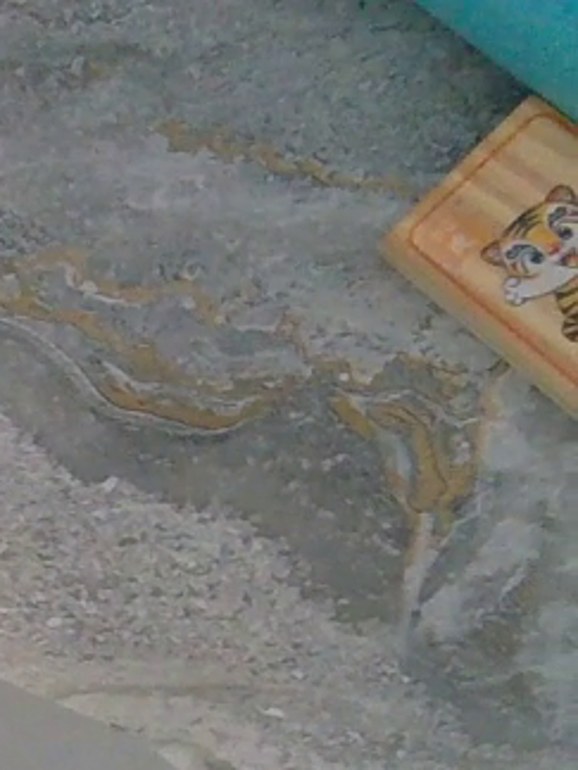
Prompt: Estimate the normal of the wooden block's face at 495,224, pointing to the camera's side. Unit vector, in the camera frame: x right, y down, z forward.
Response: [-0.04, -0.03, -1.00]

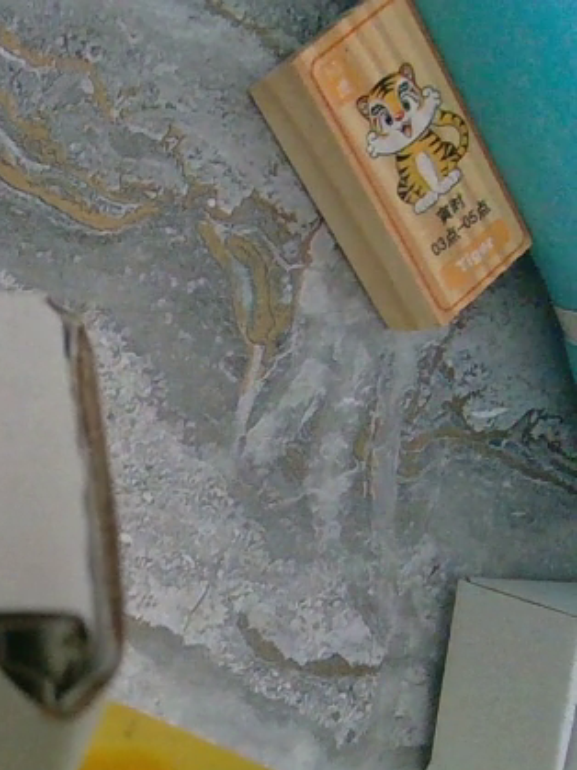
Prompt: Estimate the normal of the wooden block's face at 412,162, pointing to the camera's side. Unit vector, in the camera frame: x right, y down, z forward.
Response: [0.58, 0.03, -0.81]

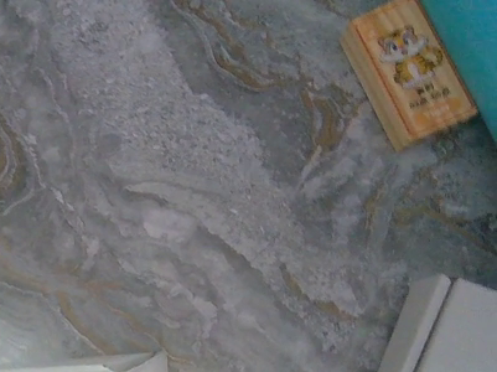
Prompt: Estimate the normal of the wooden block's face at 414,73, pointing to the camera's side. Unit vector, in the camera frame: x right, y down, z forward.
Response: [0.04, -0.27, -0.96]

